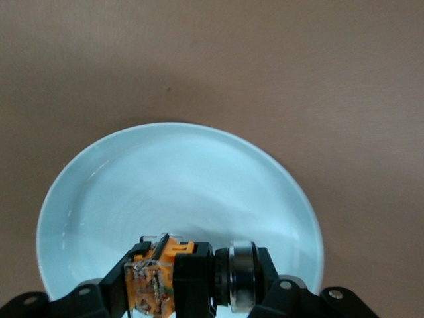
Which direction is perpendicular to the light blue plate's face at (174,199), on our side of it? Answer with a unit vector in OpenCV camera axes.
(-0.06, 0.22, -0.97)
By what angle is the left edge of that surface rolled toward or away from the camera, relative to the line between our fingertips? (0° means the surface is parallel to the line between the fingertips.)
3° away from the camera
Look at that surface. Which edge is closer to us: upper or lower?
The upper edge
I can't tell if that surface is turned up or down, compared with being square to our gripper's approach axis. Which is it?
Down
